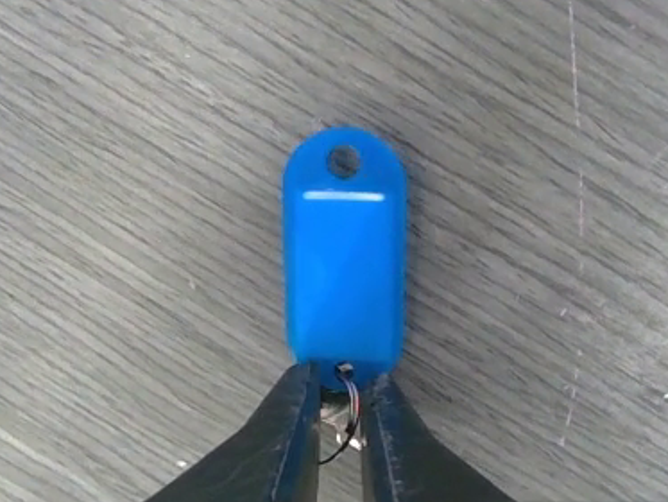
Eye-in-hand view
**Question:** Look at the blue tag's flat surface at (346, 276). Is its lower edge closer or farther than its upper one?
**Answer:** Farther.

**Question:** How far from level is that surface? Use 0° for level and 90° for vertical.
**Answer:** 7°.

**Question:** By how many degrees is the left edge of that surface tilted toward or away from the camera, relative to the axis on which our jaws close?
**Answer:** 4° away from the camera.

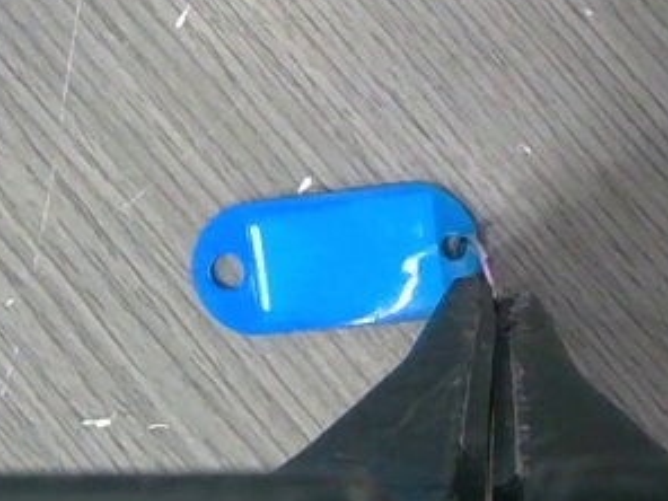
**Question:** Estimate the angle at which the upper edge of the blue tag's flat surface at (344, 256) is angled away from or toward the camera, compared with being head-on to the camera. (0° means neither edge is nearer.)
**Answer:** 7° toward the camera.

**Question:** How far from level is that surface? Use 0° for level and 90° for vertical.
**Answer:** 0°.

